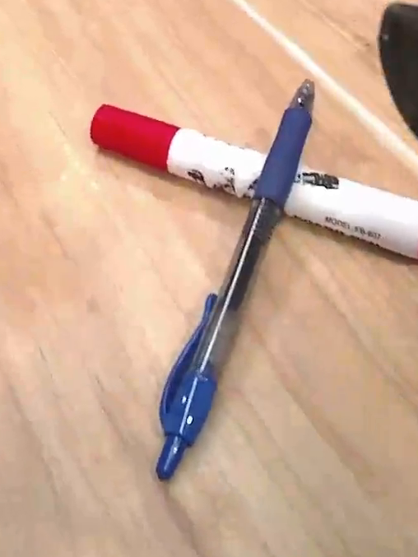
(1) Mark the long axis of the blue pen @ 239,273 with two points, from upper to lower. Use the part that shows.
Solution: 311,83 and 152,475
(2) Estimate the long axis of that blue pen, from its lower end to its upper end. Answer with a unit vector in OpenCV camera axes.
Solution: x=0.39, y=-0.84, z=0.37
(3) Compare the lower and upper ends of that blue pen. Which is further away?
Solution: upper
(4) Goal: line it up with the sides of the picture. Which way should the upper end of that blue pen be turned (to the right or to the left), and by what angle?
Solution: turn it left by 22 degrees
